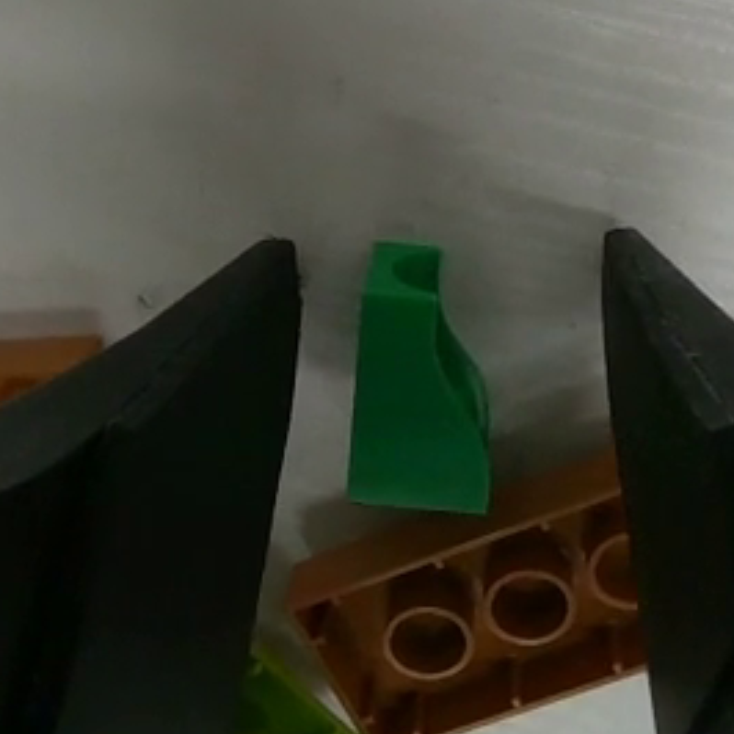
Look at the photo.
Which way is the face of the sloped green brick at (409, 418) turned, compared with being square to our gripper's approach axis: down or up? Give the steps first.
Normal (right, down, forward): [-0.06, 0.49, -0.87]
Fingers: [0.05, -0.89, 0.45]
Result: up
